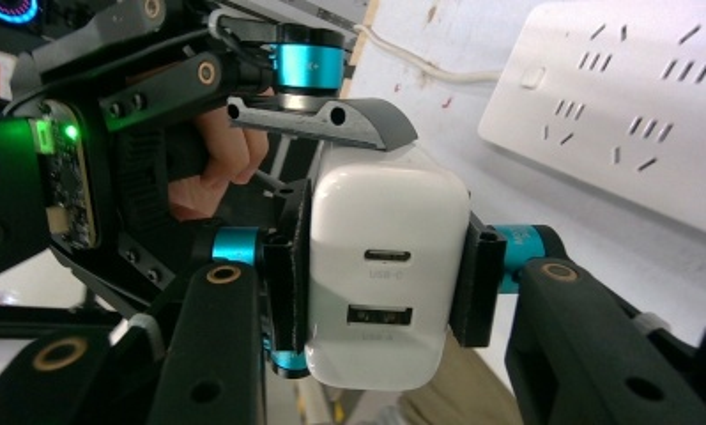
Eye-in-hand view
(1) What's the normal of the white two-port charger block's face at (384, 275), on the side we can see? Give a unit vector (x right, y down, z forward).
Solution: [0.04, 0.28, -0.96]
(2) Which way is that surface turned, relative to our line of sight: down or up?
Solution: down
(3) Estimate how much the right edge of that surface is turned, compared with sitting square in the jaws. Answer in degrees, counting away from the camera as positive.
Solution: -1
